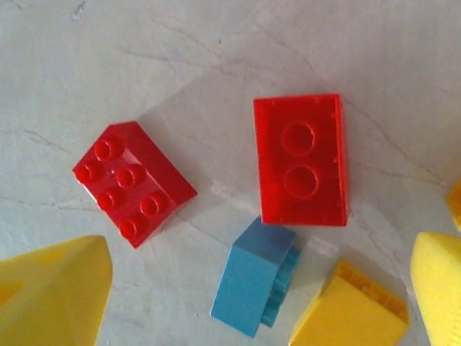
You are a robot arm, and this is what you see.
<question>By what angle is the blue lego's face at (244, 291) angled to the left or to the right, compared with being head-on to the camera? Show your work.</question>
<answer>Normal (right, down, forward): x=-0.36, y=0.13, z=-0.92
Result: Left by 21°</answer>
